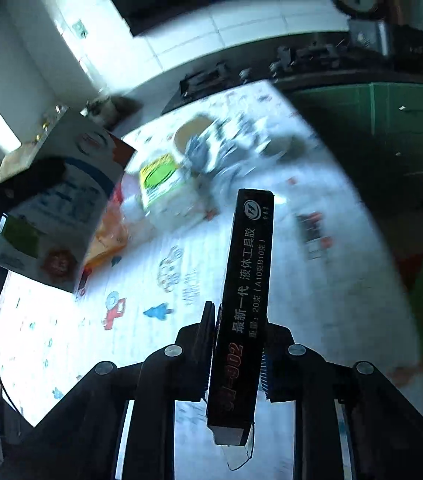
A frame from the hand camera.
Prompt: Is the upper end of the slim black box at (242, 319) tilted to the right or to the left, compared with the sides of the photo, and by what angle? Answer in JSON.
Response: {"direction": "right", "degrees": 7}

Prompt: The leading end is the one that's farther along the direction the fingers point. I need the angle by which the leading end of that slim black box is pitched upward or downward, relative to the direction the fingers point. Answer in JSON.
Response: {"direction": "up", "degrees": 48}

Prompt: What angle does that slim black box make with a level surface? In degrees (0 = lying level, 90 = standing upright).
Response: 5 deg

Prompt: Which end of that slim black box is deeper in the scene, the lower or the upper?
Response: upper

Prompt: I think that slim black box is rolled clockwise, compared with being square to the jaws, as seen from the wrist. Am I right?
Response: yep

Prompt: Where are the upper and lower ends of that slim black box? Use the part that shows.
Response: (255, 189) and (225, 445)

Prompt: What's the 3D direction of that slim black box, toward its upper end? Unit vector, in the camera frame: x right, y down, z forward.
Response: (0.17, -0.86, 0.48)

